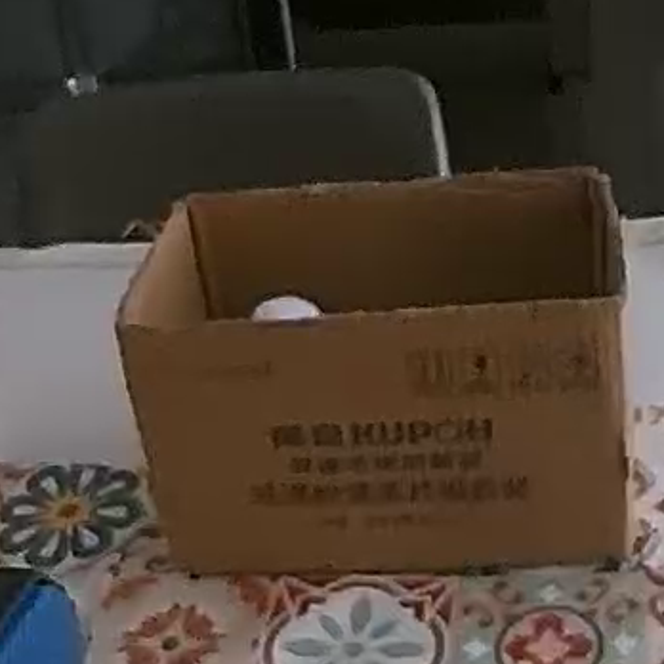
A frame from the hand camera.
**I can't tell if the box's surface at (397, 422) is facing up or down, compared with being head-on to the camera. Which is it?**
down

